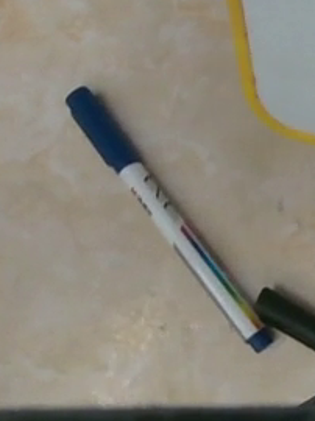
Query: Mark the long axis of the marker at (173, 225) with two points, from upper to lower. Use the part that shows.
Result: (72, 91) and (265, 347)
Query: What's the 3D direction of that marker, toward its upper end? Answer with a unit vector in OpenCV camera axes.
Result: (-0.53, -0.79, 0.31)
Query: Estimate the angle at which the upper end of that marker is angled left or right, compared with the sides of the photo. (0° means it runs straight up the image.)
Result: Left by 37°
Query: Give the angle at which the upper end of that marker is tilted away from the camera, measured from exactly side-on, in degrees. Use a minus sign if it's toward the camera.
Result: 17
